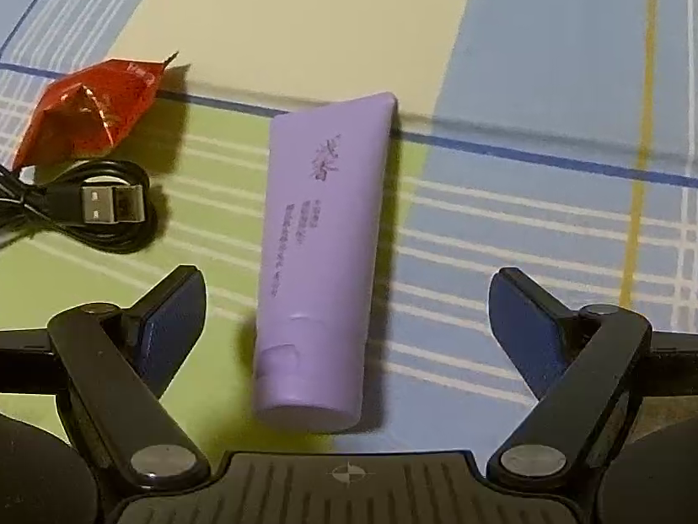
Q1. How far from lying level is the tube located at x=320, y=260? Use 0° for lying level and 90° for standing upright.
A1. 7°.

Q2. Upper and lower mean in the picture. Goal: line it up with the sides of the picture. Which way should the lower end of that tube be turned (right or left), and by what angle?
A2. Turn it right by 2°.

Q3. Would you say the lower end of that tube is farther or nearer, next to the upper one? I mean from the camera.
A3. Nearer.

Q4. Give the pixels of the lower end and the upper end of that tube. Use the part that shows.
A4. x=314, y=432 and x=326, y=87

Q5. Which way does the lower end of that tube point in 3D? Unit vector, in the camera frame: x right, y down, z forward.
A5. [-0.01, 0.88, -0.48]

